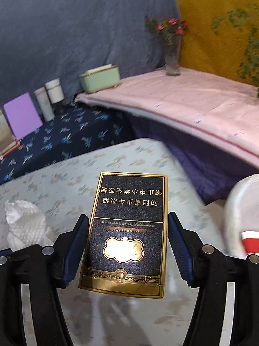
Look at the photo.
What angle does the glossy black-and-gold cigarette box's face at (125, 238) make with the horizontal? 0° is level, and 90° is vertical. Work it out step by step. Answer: Normal (right, down, forward): (-0.06, -0.52, -0.85)
Up: (-0.18, -0.73, -0.66)
Result: 18 degrees
